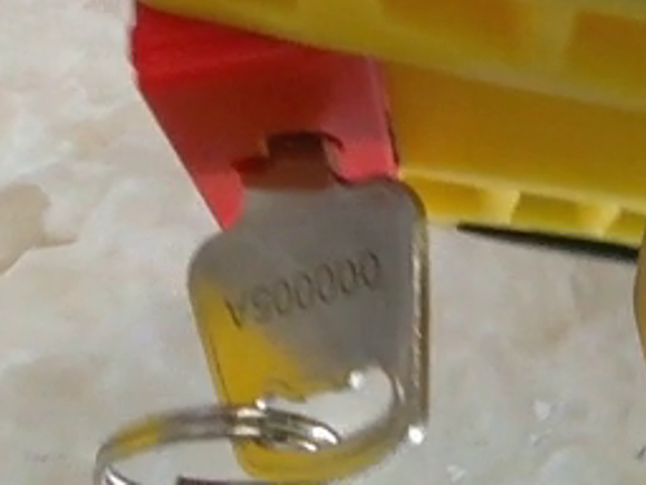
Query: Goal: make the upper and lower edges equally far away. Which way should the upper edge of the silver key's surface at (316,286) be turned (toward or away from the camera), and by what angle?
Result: turn it toward the camera by 5°
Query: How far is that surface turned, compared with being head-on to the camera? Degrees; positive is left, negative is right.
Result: 27
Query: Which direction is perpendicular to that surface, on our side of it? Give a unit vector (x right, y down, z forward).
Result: x=-0.45, y=-0.11, z=-0.89
